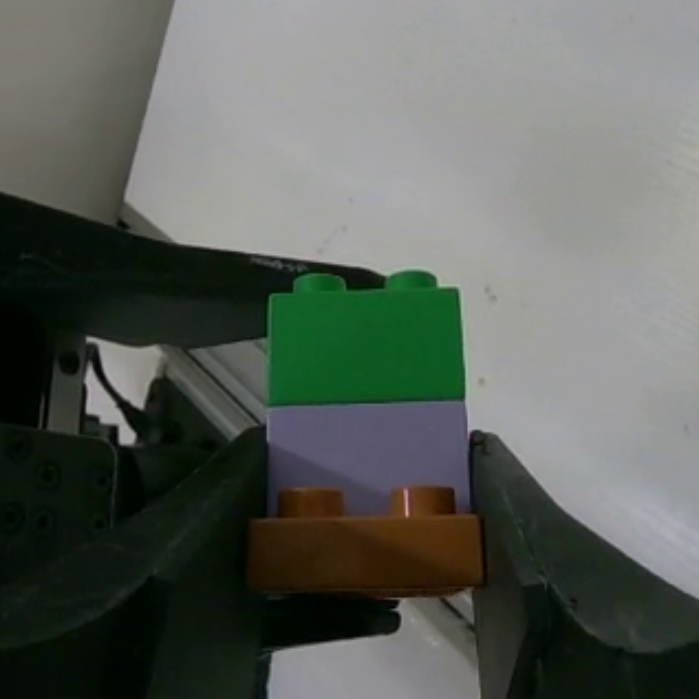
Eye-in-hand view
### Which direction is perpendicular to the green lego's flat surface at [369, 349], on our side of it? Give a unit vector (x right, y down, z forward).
x=-0.08, y=-0.35, z=-0.93

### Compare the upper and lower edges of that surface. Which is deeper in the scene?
Upper

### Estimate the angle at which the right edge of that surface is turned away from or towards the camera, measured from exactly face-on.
3° towards

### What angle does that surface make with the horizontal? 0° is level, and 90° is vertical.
48°

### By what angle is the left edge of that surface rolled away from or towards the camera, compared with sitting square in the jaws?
1° away

